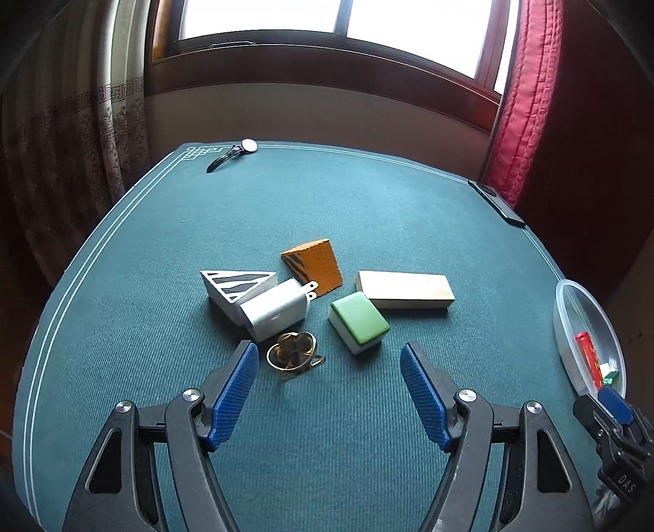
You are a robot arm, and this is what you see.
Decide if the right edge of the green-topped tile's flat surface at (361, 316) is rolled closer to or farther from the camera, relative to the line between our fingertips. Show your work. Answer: Normal (right, down, forward): x=0.15, y=-0.67, z=-0.73
Line between the fingertips: x=1.00, y=0.01, z=0.01
Result: Farther.
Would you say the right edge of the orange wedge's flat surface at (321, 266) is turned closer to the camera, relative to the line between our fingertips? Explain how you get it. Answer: Normal (right, down, forward): x=0.52, y=-0.05, z=-0.85
Line between the fingertips: x=1.00, y=0.01, z=0.01
Result: No.
